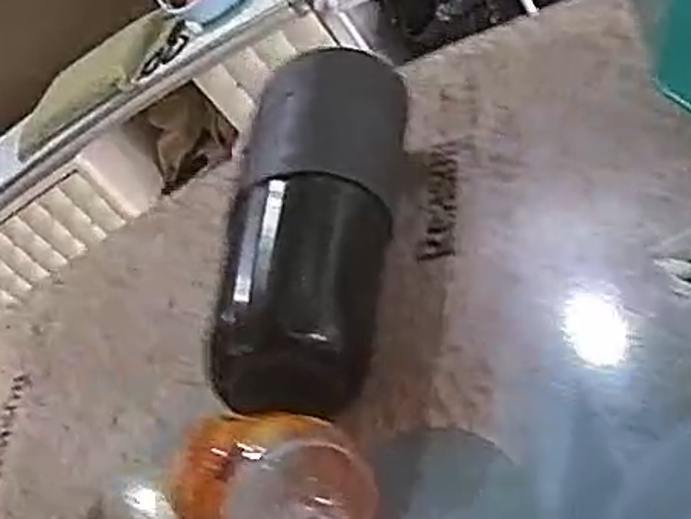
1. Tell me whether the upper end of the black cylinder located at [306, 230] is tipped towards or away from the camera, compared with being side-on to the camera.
away
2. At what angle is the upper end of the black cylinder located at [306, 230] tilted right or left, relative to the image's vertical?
right by 12 degrees
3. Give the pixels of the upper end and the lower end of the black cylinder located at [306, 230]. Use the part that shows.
[350, 49] and [273, 415]
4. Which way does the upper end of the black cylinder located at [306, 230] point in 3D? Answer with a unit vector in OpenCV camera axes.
[0.11, -0.80, 0.59]
